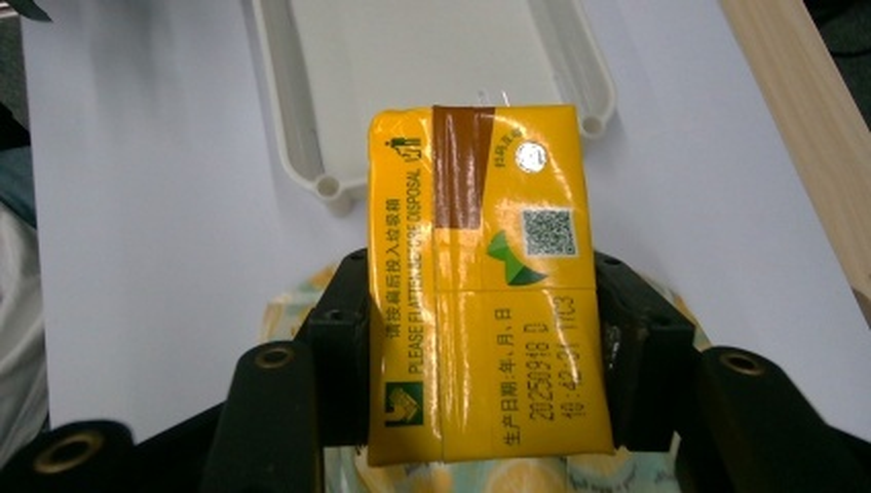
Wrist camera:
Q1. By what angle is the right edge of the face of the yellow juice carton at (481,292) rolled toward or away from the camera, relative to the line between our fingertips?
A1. Toward by 2 degrees

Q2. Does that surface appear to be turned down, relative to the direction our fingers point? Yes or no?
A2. No

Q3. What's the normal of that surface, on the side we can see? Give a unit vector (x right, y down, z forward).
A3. x=-0.03, y=-0.20, z=-0.98

